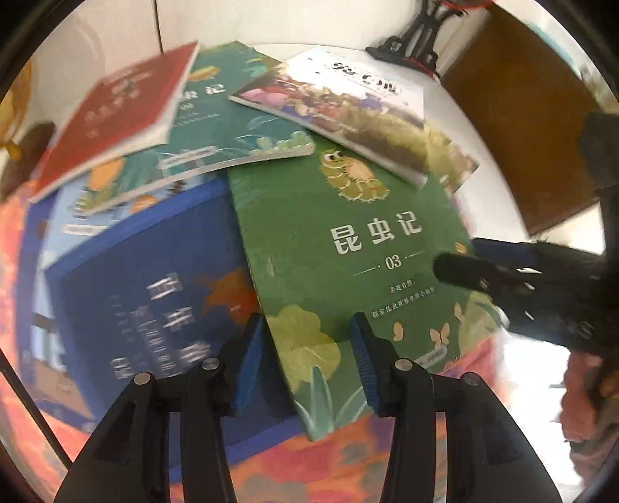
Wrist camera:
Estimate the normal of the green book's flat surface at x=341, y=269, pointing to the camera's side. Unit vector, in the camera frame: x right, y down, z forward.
[0.17, -0.34, -0.93]
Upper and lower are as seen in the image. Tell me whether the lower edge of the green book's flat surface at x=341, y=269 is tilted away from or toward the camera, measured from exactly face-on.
Toward
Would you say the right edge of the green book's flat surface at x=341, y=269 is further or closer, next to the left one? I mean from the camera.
Further
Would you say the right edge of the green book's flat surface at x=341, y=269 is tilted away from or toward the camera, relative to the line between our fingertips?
Away
